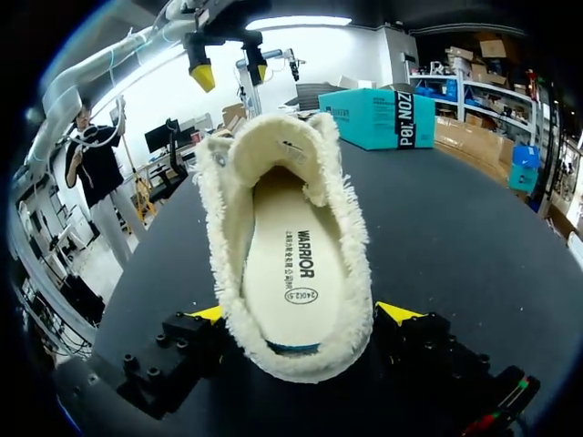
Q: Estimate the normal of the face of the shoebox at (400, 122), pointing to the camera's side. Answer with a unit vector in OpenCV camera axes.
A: (0.17, 0.54, -0.82)
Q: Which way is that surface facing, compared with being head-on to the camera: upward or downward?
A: down
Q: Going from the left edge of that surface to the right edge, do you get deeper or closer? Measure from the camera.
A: deeper
